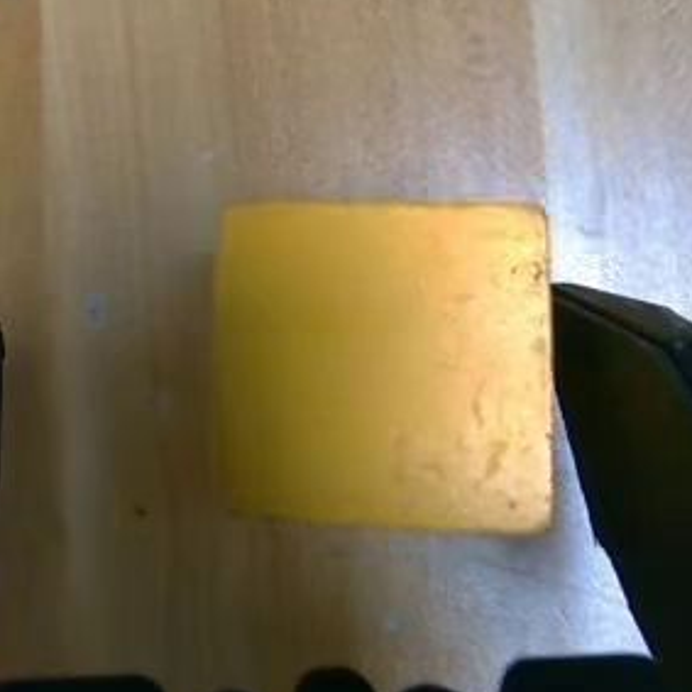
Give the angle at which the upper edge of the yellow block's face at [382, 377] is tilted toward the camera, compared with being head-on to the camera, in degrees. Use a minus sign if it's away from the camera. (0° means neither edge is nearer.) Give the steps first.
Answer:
Normal (right, down, forward): (-0.02, -0.05, -1.00)
Result: -1
